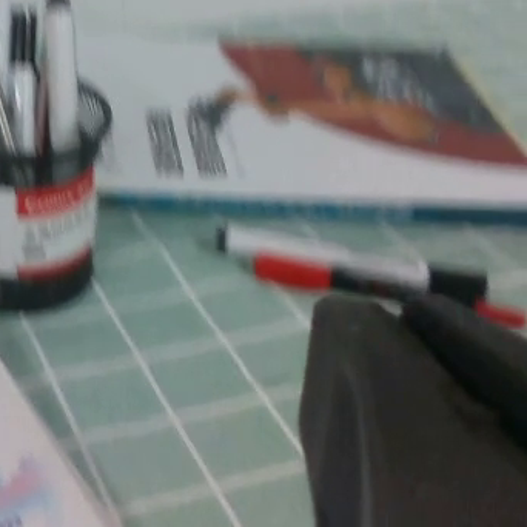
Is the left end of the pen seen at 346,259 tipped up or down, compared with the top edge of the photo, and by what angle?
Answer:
up by 12 degrees
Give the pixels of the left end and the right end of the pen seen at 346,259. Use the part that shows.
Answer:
217,231 and 488,289
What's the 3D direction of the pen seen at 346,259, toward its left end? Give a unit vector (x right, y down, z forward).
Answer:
x=-0.97, y=-0.21, z=0.07
